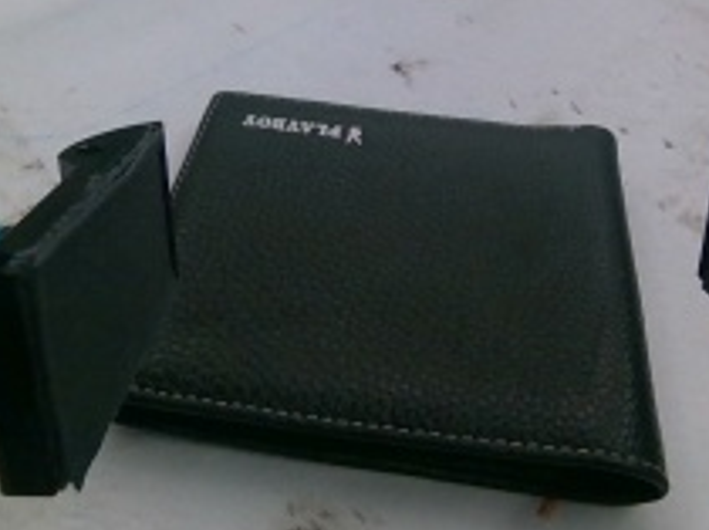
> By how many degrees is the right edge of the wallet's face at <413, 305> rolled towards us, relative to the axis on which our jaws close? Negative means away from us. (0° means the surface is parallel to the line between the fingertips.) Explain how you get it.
Normal (right, down, forward): (0.04, -0.61, -0.79)
Line between the fingertips: (1.00, 0.00, -0.03)
Result: -4
